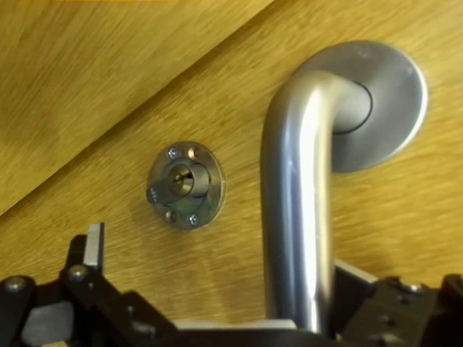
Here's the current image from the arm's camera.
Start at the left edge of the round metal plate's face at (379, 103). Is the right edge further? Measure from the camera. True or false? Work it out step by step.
Normal (right, down, forward): x=-0.46, y=0.02, z=-0.89
Result: False.

